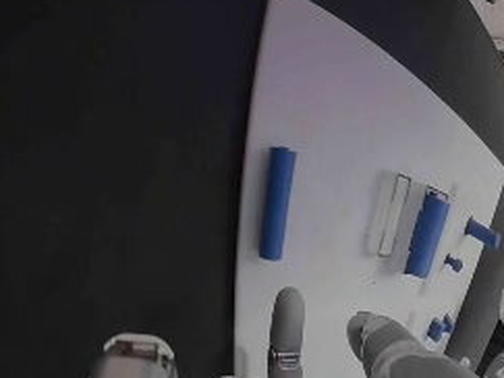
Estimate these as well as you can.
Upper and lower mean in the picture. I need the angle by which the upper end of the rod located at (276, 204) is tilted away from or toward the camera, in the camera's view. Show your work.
Ends: upper (284, 147); lower (270, 260)
Axis, lower to upper (right, down, forward): [0.11, -0.99, -0.10]
Result: 8 degrees toward.
